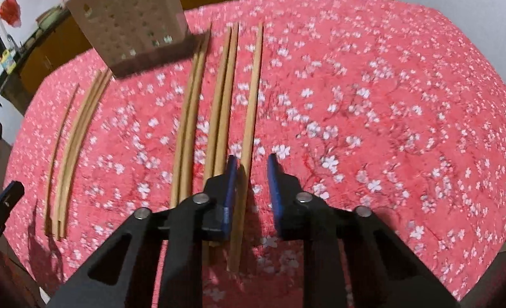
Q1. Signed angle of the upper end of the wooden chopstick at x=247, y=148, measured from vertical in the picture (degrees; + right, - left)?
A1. 7

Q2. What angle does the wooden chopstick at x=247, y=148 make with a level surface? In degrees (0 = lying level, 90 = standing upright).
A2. 0°

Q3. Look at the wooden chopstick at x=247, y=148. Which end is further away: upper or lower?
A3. Upper

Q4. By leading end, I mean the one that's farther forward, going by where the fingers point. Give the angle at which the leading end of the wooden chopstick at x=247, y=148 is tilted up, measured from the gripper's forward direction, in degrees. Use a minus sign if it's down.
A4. 39

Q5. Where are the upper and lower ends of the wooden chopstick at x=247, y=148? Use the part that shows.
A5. x=262, y=23 and x=232, y=272

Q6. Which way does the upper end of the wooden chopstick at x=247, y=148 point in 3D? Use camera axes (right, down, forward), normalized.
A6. x=0.09, y=-0.91, z=0.40

